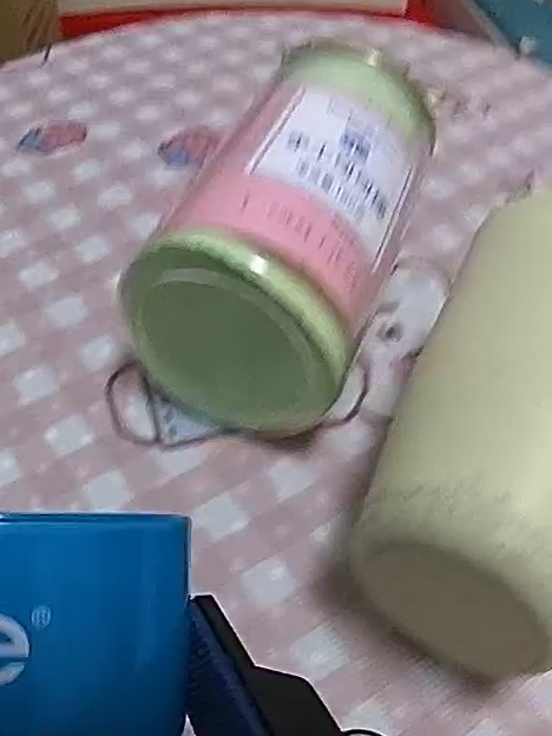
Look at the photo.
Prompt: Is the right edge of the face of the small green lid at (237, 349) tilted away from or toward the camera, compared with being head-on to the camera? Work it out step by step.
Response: Normal (right, down, forward): x=-0.39, y=0.66, z=-0.65
Result: toward

